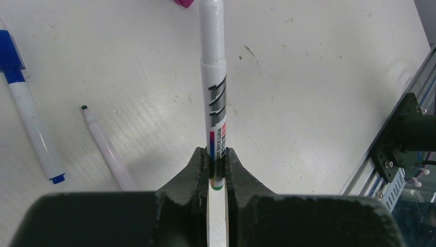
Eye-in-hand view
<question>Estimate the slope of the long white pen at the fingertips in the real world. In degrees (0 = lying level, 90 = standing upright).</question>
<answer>39 degrees</answer>
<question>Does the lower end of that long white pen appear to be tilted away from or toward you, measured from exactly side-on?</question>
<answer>away</answer>
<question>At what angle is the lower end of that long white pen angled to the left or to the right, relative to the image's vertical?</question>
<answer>2 degrees right</answer>
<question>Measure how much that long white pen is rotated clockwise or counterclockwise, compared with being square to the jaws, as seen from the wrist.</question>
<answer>0 degrees</answer>
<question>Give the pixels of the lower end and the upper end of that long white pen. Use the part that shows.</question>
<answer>x=217, y=189 and x=211, y=0</answer>
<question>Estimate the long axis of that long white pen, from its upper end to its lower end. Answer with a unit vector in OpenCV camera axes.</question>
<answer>[0.02, 0.75, 0.66]</answer>
